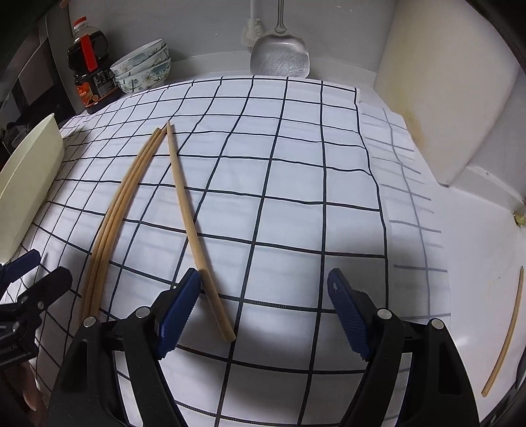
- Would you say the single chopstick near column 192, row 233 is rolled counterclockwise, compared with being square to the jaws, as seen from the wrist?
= Yes.
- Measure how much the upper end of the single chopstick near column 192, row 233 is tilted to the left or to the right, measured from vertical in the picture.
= 16 degrees to the left.
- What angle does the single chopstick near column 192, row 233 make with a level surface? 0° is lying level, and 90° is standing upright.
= 0 degrees.
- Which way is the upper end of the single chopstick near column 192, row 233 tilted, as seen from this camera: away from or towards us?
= Away from us.
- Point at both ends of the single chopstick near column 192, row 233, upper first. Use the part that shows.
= column 168, row 121 and column 231, row 341
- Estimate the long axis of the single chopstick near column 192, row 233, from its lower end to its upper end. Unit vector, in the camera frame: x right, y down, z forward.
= x=-0.41, y=-0.76, z=0.50
